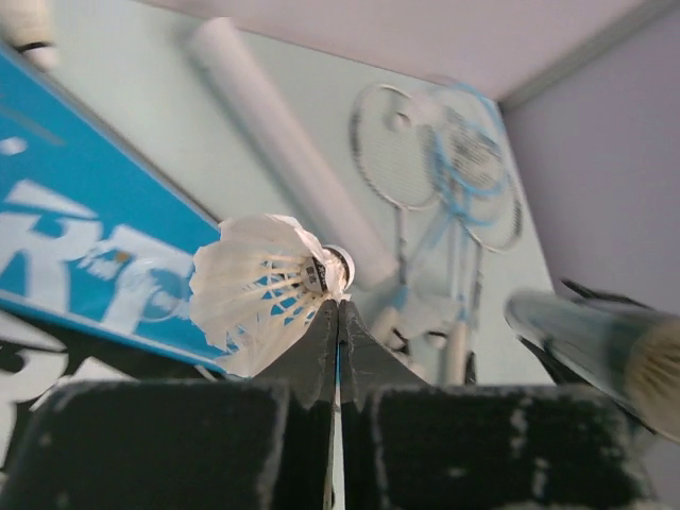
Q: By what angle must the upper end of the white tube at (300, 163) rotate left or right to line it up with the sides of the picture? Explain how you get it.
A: Ends: upper (200, 26); lower (384, 279)
Result: turn it 36° right
